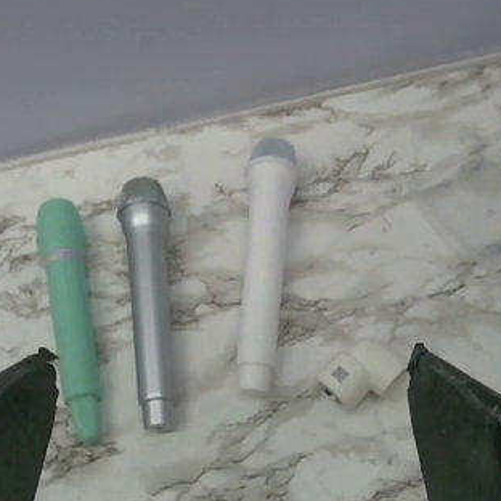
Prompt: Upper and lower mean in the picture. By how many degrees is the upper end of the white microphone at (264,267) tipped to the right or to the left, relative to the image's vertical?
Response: Right by 4°.

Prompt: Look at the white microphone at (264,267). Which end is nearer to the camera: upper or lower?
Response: Lower.

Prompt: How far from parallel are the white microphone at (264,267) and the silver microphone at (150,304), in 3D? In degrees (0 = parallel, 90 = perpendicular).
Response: 13°.

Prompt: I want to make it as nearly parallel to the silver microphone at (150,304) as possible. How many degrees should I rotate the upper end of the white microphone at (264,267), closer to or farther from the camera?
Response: Turn it farther from the camera by 4°.

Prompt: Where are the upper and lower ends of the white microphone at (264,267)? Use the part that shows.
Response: (274,138) and (254,394)

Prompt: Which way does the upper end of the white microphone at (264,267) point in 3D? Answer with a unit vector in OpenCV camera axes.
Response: (0.08, -0.91, 0.42)

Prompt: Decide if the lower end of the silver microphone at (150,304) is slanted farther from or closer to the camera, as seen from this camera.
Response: Closer.

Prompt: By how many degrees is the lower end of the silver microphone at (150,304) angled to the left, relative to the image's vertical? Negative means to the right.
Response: -4

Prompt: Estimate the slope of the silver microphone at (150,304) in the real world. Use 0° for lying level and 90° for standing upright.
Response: 3°.

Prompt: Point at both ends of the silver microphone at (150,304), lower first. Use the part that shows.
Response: (159,431) and (141,177)

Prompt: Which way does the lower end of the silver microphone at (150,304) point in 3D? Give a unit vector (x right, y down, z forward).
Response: (0.13, 0.87, -0.48)

